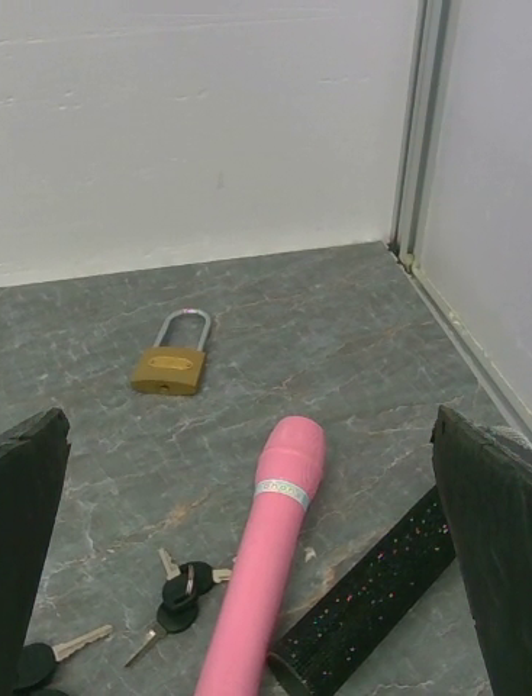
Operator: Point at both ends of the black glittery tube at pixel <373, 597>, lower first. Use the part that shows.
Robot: <285, 691> and <456, 506>
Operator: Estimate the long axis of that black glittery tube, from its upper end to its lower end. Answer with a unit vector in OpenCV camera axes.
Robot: (-0.71, 0.46, -0.54)
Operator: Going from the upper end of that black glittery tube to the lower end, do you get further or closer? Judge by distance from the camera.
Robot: closer
